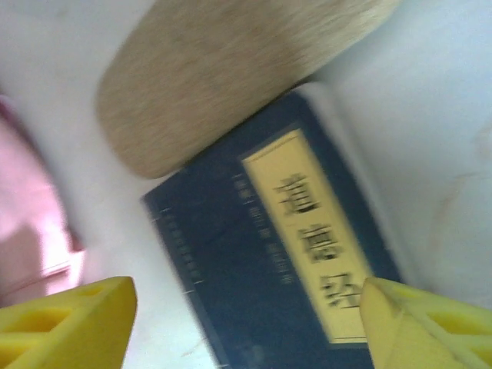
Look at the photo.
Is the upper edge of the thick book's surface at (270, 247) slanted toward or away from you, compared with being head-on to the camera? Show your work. Normal (right, down, forward): x=-0.56, y=0.24, z=-0.79
Result: Toward.
